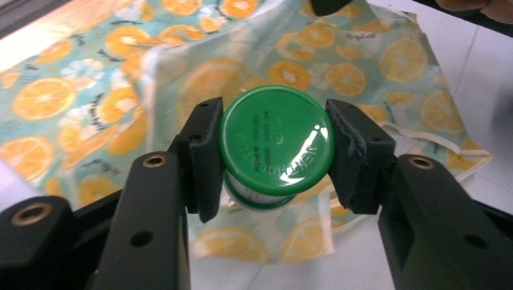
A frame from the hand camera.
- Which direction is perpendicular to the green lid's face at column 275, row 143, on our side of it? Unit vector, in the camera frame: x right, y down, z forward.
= (0.07, -0.31, -0.95)
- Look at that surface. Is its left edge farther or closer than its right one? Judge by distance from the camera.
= closer
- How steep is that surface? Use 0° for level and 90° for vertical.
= 10 deg
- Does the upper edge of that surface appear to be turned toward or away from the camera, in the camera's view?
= away
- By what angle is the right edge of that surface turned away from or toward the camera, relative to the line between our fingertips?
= away by 4 deg
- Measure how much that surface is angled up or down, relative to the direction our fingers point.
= up by 36 deg
